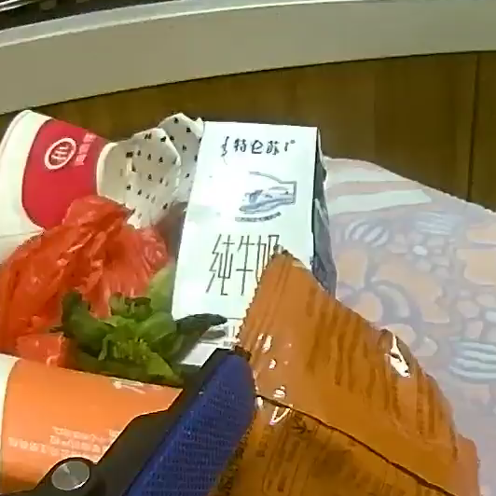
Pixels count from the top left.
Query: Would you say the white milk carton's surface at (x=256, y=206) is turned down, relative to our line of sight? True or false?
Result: False
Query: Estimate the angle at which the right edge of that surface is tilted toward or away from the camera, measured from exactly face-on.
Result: Toward by 5°
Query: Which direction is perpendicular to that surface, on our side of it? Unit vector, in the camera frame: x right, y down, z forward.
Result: [-0.09, -0.52, -0.85]
